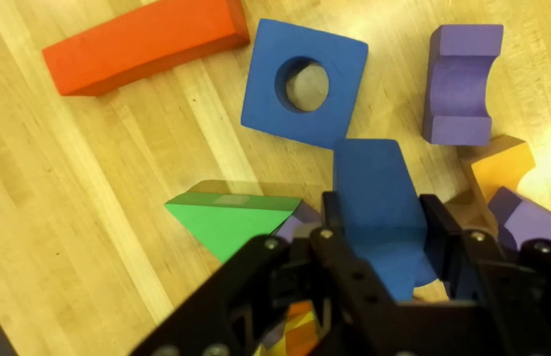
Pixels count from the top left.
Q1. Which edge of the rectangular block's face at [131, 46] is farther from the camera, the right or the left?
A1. The left edge

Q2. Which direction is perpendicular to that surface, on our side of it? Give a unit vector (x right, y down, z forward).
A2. x=-0.25, y=0.23, z=-0.94

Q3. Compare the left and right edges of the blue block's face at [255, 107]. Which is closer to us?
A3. The right edge

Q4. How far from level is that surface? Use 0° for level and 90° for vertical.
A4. 0°

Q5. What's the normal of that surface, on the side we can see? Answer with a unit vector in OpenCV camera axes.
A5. x=-0.25, y=0.21, z=-0.95

